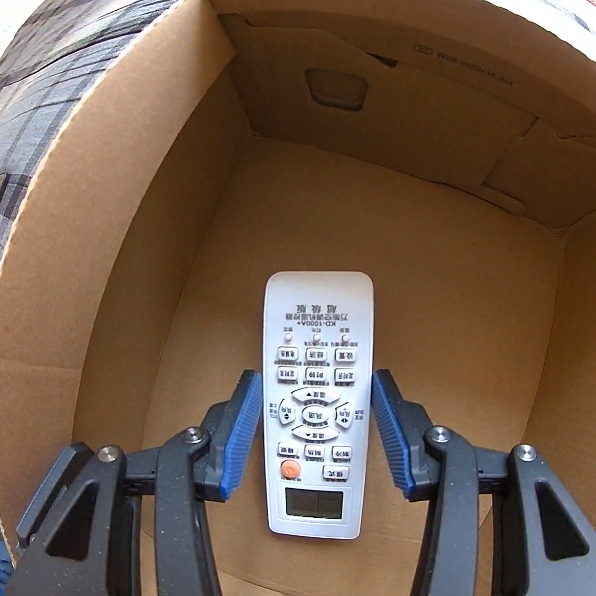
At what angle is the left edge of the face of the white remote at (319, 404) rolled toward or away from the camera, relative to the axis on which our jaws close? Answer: Away from the camera by 5°.
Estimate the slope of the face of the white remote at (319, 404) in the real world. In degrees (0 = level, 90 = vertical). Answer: 5°.
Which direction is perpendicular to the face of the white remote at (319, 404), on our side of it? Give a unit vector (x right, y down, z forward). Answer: (-0.15, -0.07, -0.99)
